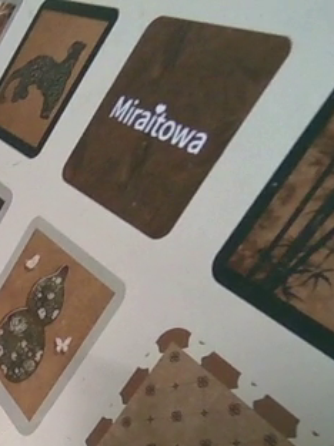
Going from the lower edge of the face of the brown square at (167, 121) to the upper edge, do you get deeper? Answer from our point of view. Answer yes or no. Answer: yes
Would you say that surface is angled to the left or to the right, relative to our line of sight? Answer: left
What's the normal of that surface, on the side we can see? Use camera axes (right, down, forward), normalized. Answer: x=-0.56, y=-0.39, z=-0.73
